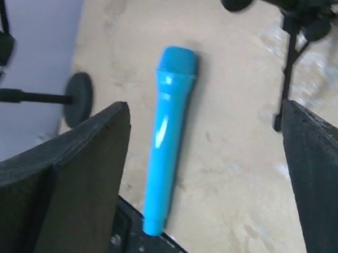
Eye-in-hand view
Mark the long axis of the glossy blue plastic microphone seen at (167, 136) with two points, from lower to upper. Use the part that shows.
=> (151, 235) and (180, 47)
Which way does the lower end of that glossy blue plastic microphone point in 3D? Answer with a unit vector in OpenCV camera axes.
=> (-0.14, 0.95, 0.27)
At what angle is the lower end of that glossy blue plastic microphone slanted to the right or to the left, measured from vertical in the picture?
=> left by 9 degrees
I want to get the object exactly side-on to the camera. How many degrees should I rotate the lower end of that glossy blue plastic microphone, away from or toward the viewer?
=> turn it toward the viewer by 18 degrees
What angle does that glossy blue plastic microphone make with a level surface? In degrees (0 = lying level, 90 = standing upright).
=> 4 degrees
